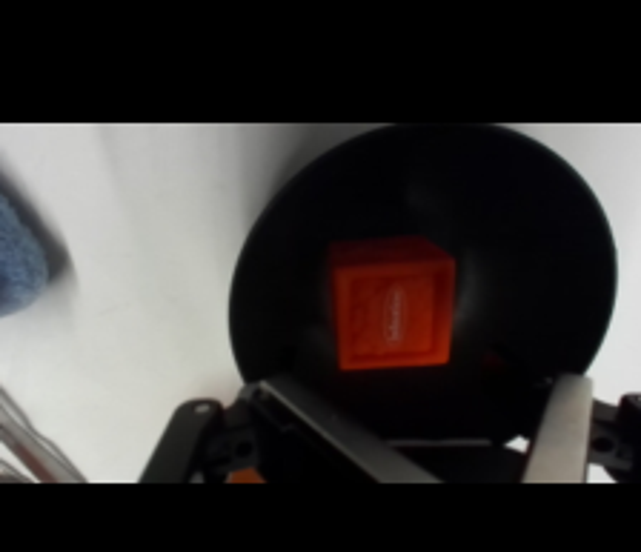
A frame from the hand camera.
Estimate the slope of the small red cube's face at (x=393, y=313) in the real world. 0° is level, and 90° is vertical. 1 deg
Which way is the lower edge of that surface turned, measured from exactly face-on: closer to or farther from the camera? farther from the camera
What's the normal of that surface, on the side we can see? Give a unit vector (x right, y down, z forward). (0.04, 0.29, -0.96)
